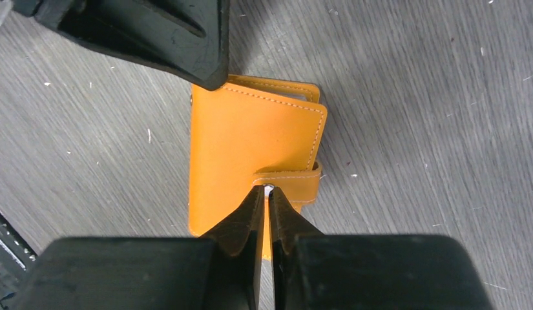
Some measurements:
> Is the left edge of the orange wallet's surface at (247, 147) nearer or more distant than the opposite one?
More distant.
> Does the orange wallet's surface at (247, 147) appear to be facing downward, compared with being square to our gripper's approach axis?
No.
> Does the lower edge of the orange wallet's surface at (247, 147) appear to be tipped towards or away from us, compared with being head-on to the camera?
Away.
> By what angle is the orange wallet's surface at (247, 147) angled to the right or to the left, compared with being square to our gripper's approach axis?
12° left.
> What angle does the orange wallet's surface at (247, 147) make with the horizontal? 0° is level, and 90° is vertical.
4°.
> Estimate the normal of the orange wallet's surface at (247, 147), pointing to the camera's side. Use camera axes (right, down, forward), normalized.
(-0.19, 0.30, -0.93)
